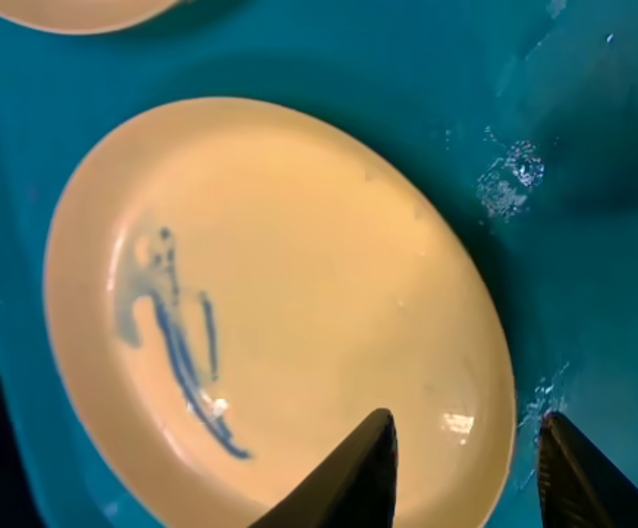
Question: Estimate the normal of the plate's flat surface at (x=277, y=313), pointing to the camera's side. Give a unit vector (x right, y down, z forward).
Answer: x=-0.53, y=0.25, z=-0.81

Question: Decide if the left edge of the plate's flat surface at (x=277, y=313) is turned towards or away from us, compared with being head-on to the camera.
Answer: Away.

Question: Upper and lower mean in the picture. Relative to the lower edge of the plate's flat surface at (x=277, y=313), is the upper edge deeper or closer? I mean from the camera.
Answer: Closer.

